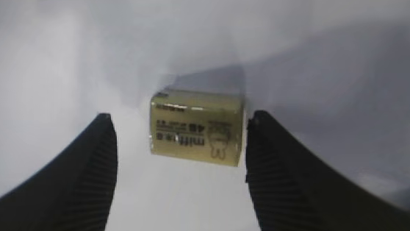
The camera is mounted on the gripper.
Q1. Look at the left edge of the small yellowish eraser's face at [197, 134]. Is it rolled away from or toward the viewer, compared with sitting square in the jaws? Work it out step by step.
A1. Normal (right, down, forward): (-0.21, 0.37, -0.90)
Line between the fingertips: (1.00, -0.02, 0.09)
Result: Away.

